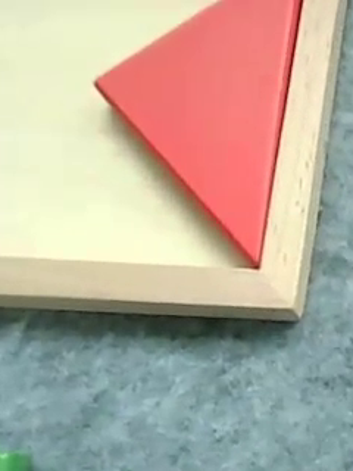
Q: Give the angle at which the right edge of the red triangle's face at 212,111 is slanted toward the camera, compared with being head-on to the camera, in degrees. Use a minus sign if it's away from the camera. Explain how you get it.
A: Normal (right, down, forward): (-0.35, -0.44, -0.83)
Result: 20
